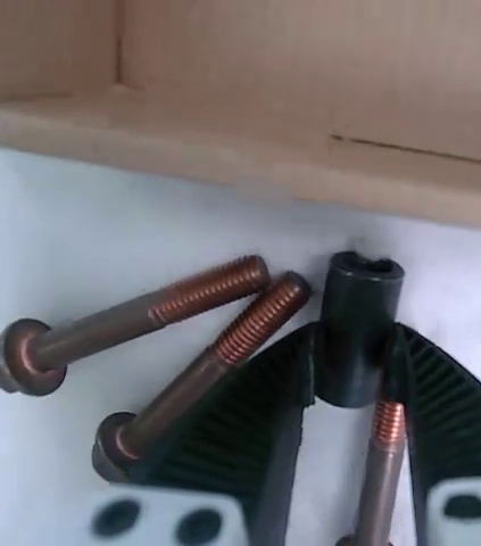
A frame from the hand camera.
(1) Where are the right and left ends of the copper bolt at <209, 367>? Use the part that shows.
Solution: <304, 280> and <96, 472>
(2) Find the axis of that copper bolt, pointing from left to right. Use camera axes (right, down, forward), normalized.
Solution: [0.65, -0.65, -0.39]
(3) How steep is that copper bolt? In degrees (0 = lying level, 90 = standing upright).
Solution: 3°
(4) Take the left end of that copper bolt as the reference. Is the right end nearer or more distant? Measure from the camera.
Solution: nearer
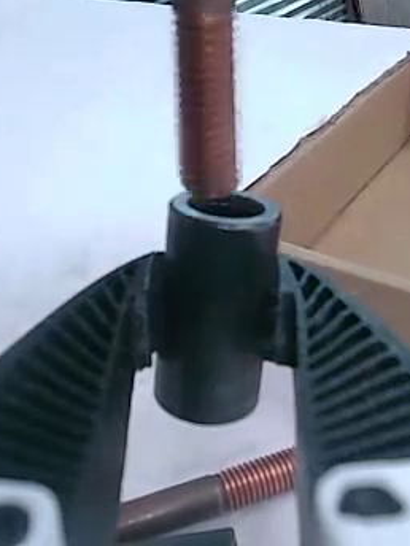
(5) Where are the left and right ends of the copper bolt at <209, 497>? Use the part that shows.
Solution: <115, 525> and <299, 469>
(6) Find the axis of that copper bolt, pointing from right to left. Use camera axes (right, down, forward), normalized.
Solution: [-0.96, 0.20, -0.18]
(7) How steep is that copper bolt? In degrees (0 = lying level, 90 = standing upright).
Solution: 6°
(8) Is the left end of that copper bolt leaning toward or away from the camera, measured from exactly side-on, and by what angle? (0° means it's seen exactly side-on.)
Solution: 7° toward the camera
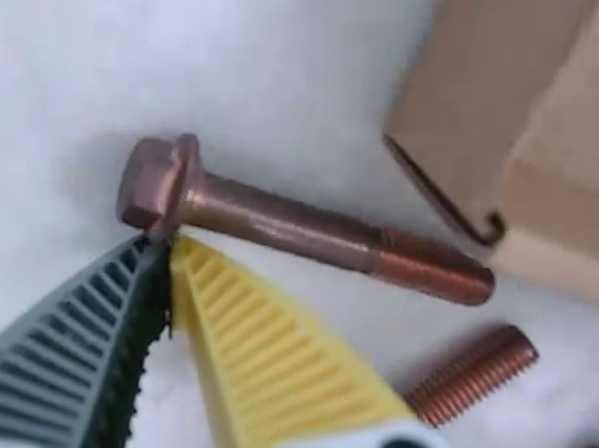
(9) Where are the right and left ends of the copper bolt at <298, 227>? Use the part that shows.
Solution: <493, 286> and <123, 175>
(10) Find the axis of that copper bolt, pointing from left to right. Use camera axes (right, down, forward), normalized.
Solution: [0.87, 0.25, 0.42]
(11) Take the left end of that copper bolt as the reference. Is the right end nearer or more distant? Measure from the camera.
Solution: more distant
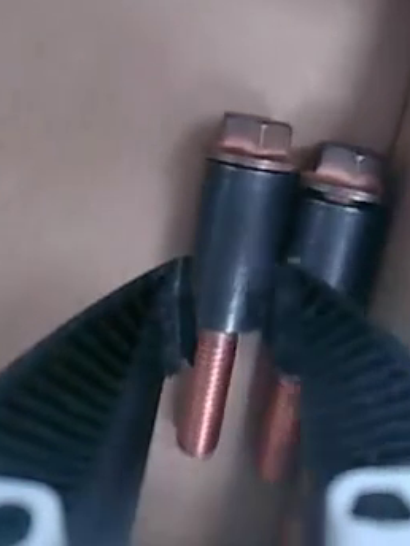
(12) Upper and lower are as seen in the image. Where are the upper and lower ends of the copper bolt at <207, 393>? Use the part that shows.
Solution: <221, 332> and <193, 456>
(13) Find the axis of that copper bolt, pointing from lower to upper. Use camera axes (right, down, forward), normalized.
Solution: [0.20, -0.92, -0.35]
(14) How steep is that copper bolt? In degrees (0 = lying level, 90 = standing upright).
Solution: 7°
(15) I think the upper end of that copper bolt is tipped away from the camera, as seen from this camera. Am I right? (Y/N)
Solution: N
